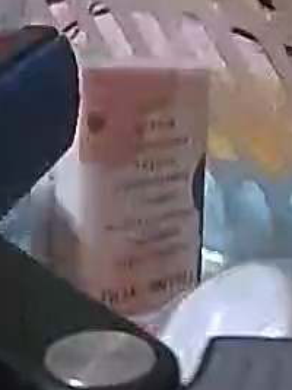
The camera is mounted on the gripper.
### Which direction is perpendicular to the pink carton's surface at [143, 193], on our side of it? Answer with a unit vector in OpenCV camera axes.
[0.64, 0.20, -0.74]

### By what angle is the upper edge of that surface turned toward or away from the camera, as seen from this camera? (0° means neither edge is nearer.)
toward by 15 degrees

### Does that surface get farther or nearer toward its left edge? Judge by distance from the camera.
nearer

